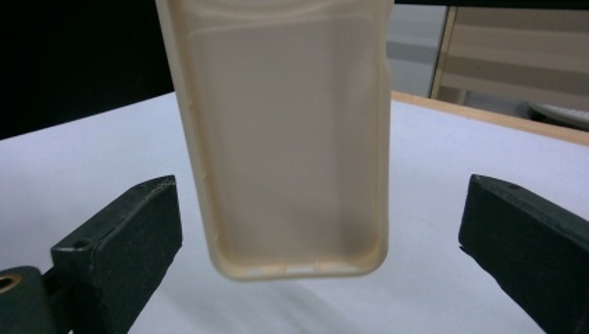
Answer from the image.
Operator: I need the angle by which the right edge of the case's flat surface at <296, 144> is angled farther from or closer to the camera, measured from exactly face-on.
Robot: 4° closer.
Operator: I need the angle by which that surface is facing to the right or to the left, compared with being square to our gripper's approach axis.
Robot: 4° left.
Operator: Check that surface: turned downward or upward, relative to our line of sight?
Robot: Down.
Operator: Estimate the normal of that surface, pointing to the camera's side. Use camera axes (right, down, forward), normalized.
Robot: [-0.07, 0.30, -0.95]
